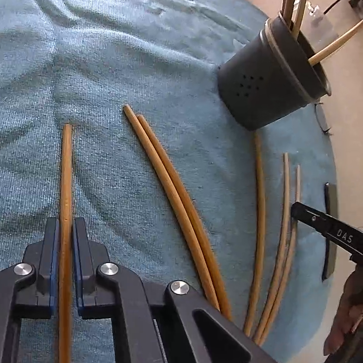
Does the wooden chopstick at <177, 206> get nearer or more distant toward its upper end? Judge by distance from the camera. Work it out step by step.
Ends: upper <125, 105>; lower <215, 311>
Axis, lower to upper (right, down, forward): [-0.44, -0.89, -0.10]
Result: Nearer
